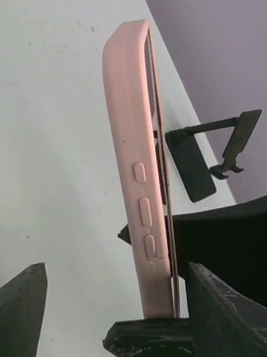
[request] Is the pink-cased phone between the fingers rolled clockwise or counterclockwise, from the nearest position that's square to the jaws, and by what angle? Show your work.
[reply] Ends: upper (124, 22); lower (161, 318)
Axis, lower to upper (right, down, forward): [-0.13, -0.92, -0.36]
Fingers: [-0.03, -0.70, 0.71]
Result: Counterclockwise by 9°.
